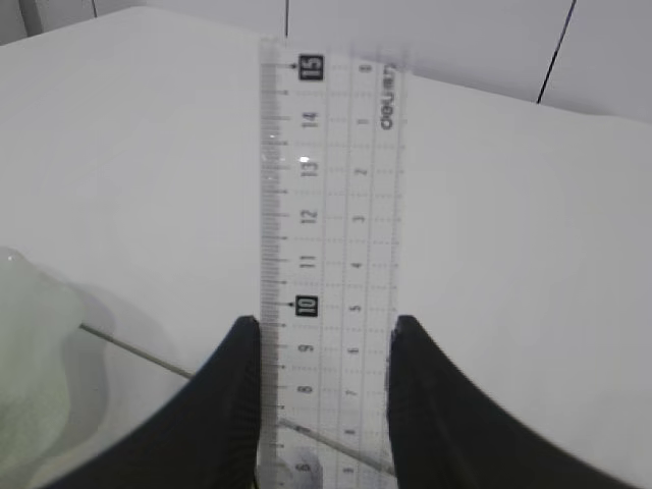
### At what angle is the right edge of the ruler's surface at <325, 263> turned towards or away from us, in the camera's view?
2° towards.

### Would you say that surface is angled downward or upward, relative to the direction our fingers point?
Up.

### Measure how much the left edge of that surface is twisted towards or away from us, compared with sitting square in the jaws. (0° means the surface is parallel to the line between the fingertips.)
3° away.

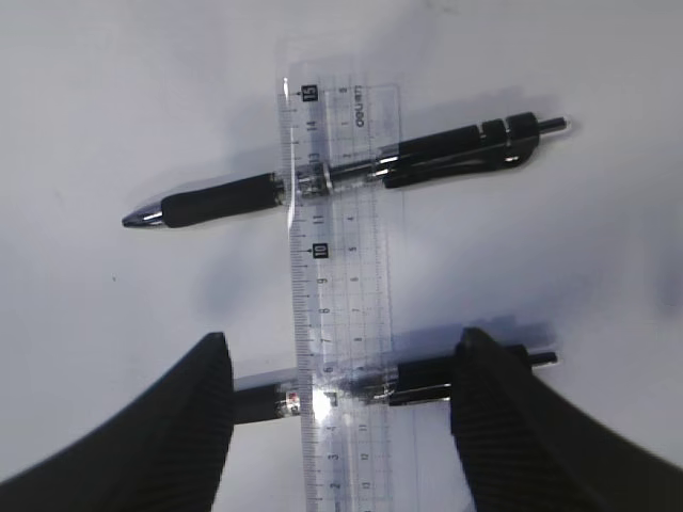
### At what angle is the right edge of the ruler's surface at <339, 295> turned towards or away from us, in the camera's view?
7° towards.

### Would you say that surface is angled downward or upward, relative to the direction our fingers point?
Up.

